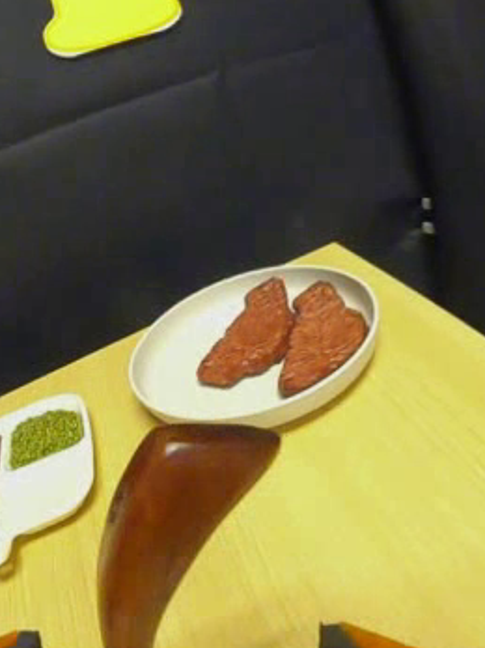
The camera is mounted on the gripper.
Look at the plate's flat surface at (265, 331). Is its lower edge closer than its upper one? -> yes
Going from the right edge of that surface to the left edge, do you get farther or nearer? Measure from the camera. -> farther
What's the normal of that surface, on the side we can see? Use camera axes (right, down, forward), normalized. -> [-0.42, -0.73, -0.54]
